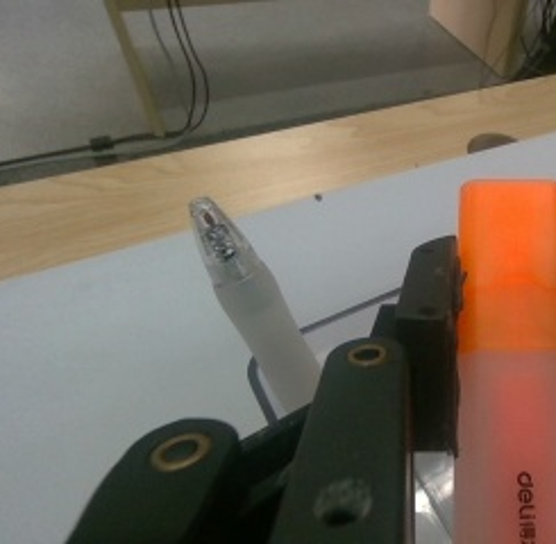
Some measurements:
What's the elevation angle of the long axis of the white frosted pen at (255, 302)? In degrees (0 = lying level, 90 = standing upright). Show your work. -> Ends: lower (309, 400); upper (198, 199)
Axis, upper to lower (right, down, forward): (0.41, 0.86, 0.31)
Up: (-0.14, -0.66, -0.74)
Result: 58 degrees
